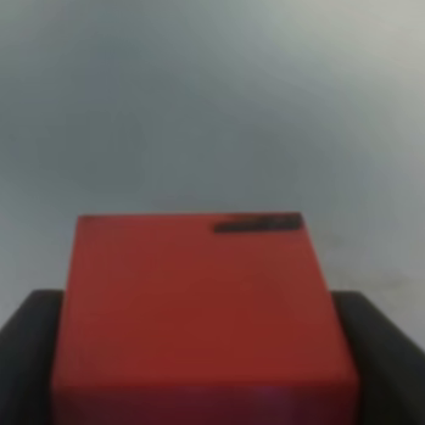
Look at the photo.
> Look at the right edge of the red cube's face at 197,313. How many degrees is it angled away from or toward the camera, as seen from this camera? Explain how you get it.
Normal (right, down, forward): [0.04, -0.84, -0.53]
Result: 3 degrees away
